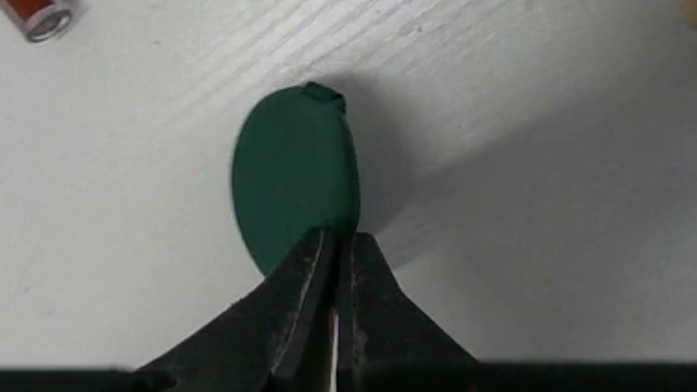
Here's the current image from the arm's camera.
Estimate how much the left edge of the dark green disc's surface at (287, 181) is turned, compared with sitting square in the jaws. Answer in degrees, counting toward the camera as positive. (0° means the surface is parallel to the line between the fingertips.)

-40

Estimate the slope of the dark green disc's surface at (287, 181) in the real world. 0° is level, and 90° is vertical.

25 degrees

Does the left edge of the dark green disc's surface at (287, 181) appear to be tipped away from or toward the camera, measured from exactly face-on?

away from the camera

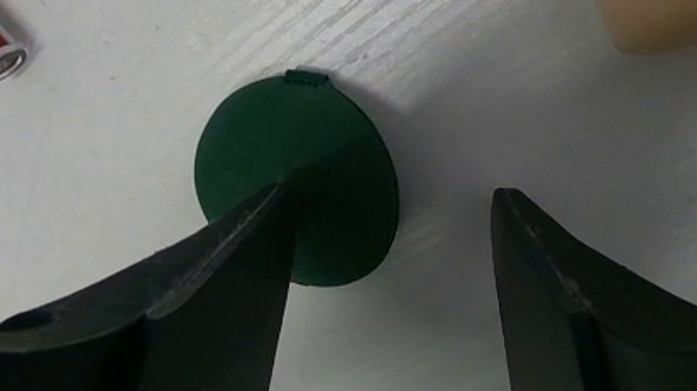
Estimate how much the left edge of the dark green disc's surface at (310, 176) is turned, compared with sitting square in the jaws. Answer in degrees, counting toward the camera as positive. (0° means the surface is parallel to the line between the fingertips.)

-13

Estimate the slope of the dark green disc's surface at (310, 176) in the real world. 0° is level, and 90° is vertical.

3 degrees

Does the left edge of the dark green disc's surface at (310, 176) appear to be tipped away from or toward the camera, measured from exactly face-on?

away from the camera

